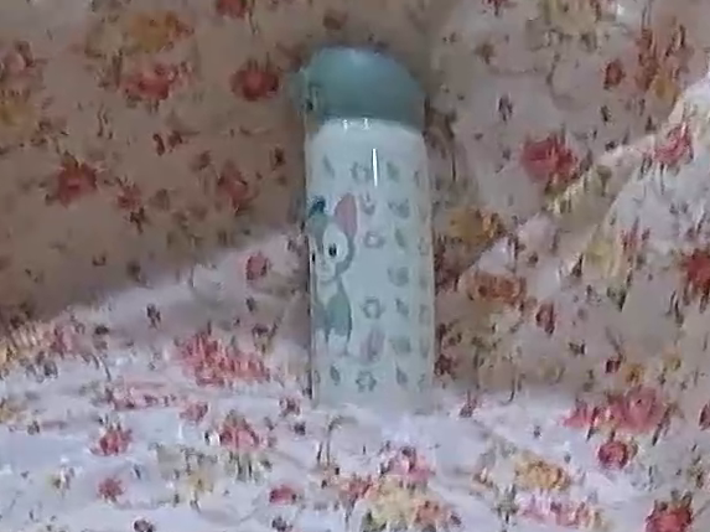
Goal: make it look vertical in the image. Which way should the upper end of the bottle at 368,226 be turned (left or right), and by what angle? turn it right by 1°
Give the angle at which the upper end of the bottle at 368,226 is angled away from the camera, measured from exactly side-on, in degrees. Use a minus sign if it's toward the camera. 8
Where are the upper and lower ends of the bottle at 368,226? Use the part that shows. 359,48 and 366,407
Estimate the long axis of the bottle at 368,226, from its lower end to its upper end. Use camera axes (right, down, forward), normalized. [0.05, -1.00, 0.09]
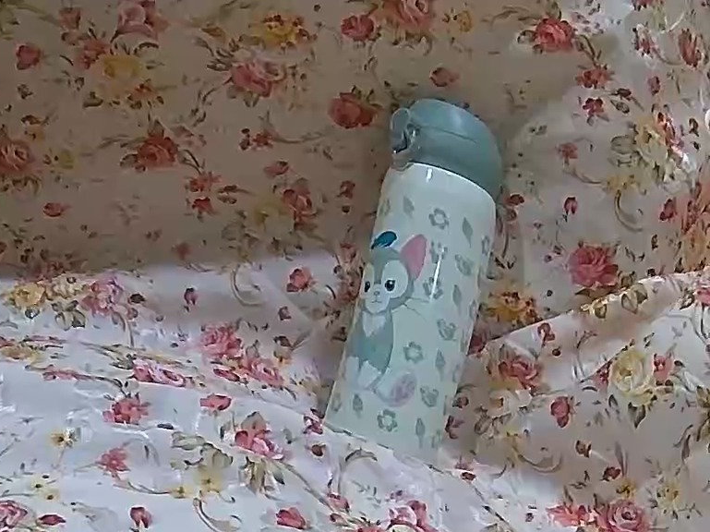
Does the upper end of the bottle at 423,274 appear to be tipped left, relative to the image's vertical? no
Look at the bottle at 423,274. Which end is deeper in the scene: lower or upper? upper
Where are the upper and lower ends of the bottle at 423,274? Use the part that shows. 446,102 and 382,445
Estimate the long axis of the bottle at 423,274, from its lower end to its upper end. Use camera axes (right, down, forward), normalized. [0.24, -0.95, 0.18]
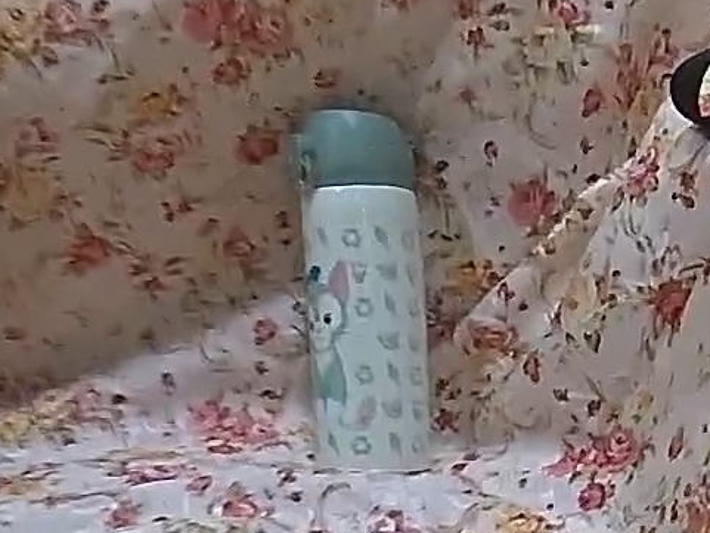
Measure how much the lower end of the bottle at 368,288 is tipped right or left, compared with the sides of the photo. right by 3°
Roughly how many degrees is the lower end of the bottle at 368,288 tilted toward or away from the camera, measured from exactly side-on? toward by 4°
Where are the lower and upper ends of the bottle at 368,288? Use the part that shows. 373,468 and 353,108
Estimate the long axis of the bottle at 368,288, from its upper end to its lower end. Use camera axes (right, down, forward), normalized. [0.03, 1.00, -0.09]
